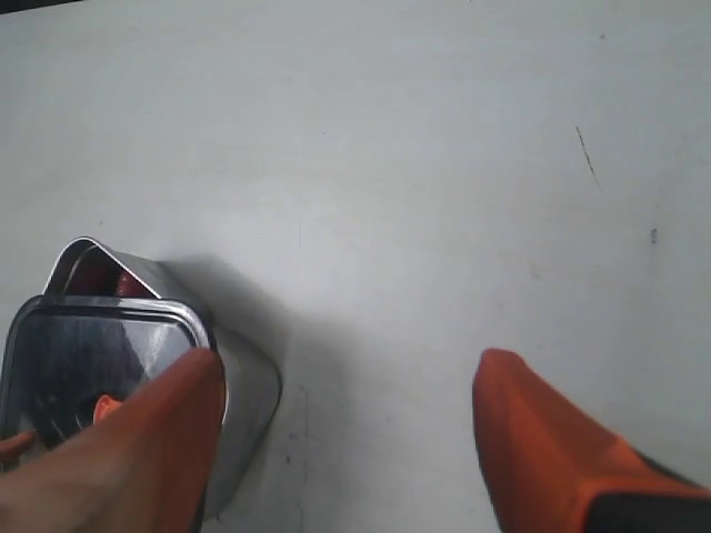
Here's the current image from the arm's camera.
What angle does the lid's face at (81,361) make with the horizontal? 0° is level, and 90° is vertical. 8°
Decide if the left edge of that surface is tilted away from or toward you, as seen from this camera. away from me
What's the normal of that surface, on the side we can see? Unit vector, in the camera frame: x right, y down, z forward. (-0.48, 0.00, -0.88)
